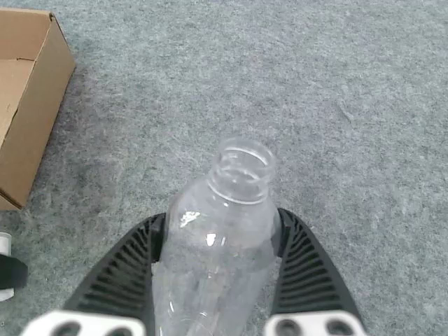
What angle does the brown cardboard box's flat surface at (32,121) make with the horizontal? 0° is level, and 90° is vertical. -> 88 deg
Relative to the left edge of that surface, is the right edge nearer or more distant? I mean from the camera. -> More distant
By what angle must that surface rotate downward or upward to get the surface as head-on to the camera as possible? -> Turn it upward by 4 deg
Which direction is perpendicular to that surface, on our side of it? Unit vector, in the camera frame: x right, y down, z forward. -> [1.00, 0.05, 0.08]
